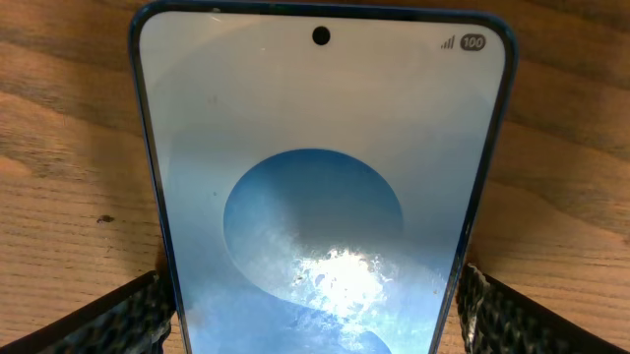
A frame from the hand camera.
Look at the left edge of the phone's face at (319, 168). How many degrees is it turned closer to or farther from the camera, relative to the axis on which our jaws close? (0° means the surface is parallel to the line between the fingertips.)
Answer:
Farther by 2°.
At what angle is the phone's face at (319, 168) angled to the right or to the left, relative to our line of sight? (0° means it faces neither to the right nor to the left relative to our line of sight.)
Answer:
Left by 2°.
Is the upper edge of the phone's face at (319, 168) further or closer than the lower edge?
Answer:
Closer.
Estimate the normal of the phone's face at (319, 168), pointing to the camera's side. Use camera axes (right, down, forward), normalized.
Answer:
x=-0.04, y=0.39, z=-0.92
